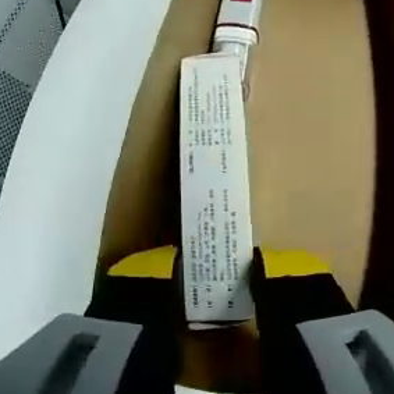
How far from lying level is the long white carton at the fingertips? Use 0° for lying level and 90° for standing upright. 2°
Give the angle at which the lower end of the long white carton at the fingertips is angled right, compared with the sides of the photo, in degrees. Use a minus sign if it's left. 1
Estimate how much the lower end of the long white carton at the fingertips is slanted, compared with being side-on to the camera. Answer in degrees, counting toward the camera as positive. 9
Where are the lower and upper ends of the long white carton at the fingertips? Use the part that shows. (216, 322) and (212, 54)
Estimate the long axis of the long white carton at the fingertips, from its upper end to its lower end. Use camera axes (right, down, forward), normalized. (0.00, 1.00, -0.10)
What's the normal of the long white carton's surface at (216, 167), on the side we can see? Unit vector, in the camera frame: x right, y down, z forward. (-0.11, -0.09, -0.99)
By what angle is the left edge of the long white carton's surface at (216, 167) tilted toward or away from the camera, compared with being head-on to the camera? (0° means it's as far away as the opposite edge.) away by 2°
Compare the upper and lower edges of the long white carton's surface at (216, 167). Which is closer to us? lower
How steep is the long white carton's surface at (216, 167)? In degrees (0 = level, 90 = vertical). 3°
